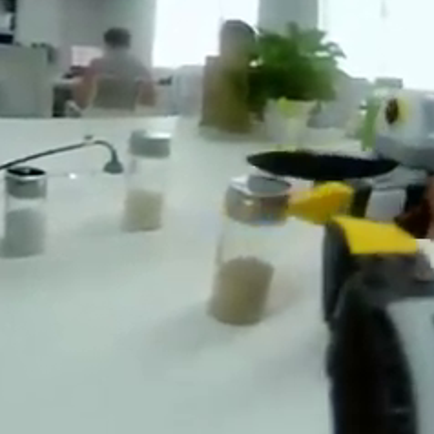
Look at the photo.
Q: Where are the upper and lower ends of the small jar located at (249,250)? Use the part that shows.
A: (261,174) and (232,324)
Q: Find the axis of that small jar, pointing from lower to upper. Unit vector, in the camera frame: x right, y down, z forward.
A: [0.11, -0.91, -0.40]
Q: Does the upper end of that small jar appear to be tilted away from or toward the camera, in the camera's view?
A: Toward
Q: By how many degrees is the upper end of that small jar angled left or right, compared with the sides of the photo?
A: 11 deg right
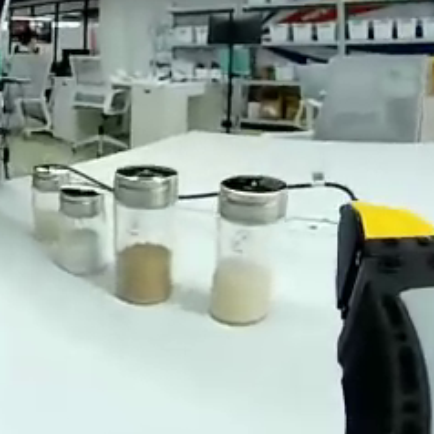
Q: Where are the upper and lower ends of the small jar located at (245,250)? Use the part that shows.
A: (250,176) and (237,324)
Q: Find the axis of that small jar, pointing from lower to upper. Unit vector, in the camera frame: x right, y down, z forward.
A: [0.03, -0.92, -0.38]
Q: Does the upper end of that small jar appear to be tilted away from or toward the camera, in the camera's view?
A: Toward
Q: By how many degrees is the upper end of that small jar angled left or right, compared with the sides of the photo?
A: 5 deg right
